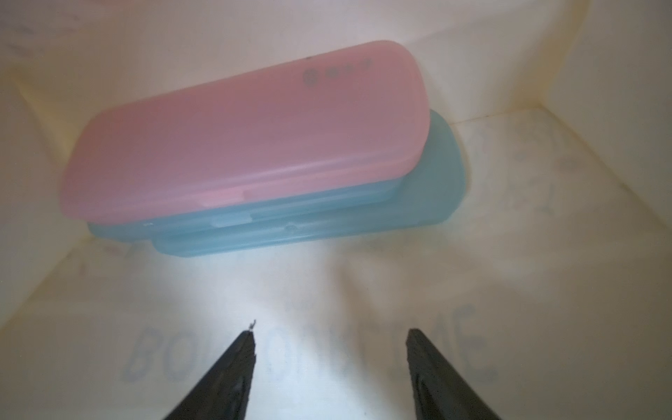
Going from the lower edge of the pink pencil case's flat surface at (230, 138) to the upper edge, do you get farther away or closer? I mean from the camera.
Farther away.

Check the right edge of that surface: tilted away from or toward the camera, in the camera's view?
Toward the camera.

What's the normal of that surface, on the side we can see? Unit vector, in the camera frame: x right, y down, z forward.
x=-0.17, y=-0.31, z=-0.94

